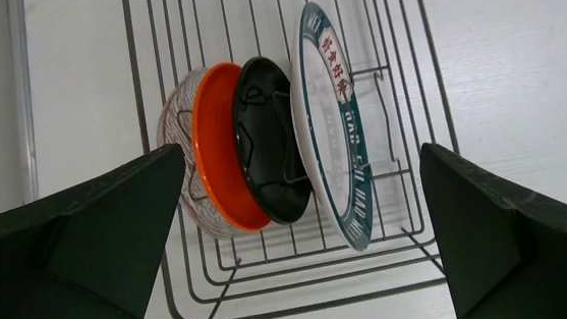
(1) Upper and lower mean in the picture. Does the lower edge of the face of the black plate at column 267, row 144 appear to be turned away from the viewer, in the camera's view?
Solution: Nope.
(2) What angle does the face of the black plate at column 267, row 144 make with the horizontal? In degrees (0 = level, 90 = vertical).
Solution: 66°.
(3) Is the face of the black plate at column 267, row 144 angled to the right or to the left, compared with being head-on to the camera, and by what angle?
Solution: 58° to the right.
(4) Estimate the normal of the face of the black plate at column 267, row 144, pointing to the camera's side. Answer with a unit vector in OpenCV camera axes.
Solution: x=0.86, y=-0.16, z=-0.49
